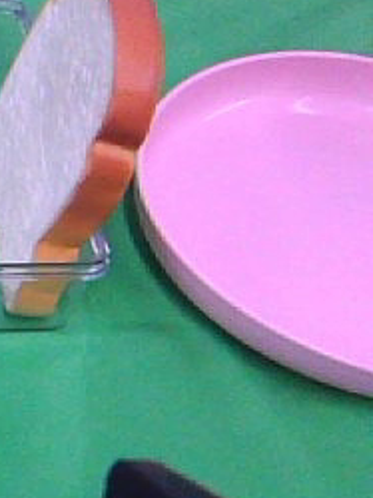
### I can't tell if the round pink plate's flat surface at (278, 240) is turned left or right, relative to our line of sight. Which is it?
Right

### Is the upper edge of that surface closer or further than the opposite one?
Further

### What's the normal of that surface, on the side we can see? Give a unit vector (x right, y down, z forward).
x=0.31, y=-0.65, z=-0.70

